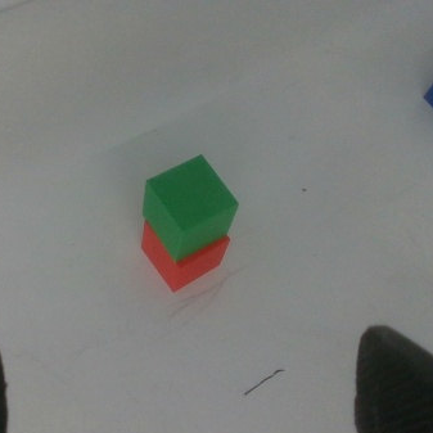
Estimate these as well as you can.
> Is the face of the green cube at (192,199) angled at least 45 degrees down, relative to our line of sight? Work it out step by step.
Normal (right, down, forward): (0.14, -0.43, -0.89)
Result: no
